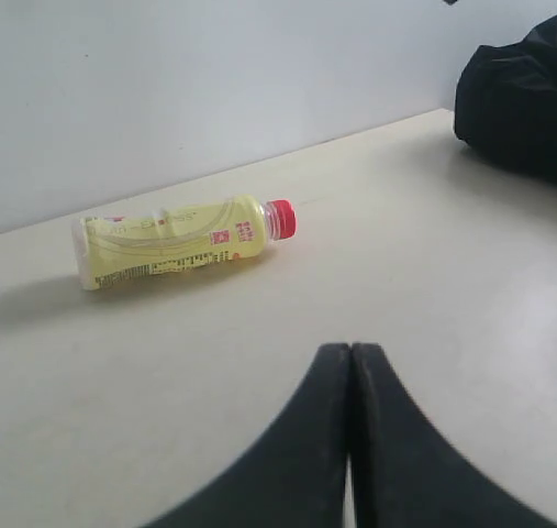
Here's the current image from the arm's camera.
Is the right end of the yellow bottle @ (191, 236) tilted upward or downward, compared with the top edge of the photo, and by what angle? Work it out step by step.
Ends: right (294, 215); left (76, 261)
Result: 12 degrees up.
